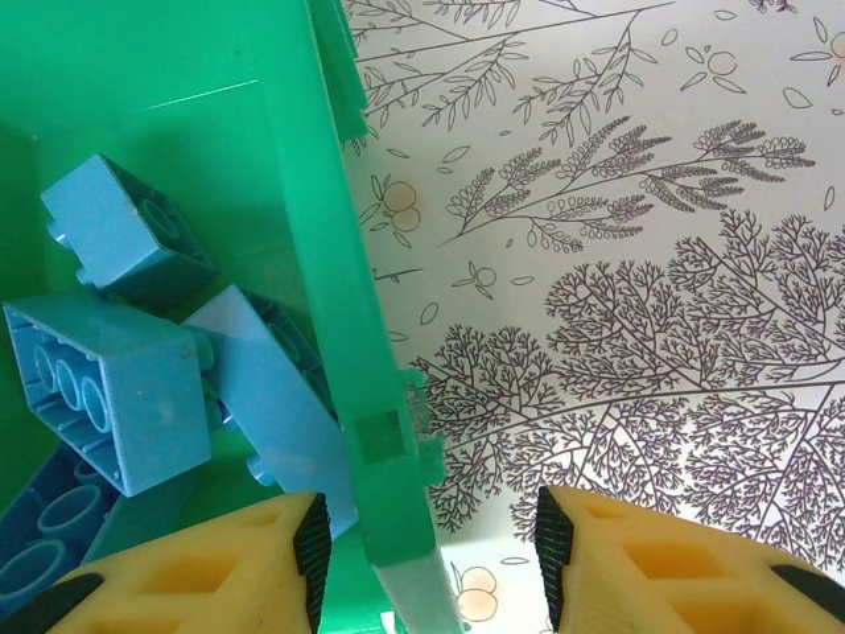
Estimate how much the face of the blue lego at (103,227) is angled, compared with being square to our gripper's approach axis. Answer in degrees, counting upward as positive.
33

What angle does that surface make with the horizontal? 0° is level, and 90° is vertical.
2 deg.

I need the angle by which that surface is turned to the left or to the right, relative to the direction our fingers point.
Left by 4 deg.

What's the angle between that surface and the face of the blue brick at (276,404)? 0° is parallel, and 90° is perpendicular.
1 deg.

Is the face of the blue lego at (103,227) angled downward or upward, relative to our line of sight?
Up.

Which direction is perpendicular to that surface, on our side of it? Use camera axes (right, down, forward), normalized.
[-0.06, -0.13, -0.99]

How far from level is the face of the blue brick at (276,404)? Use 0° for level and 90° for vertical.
2 deg.

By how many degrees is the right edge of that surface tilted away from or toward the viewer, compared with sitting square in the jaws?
Toward by 3 deg.

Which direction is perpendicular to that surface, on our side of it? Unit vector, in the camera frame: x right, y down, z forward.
[-0.06, -0.12, -0.99]

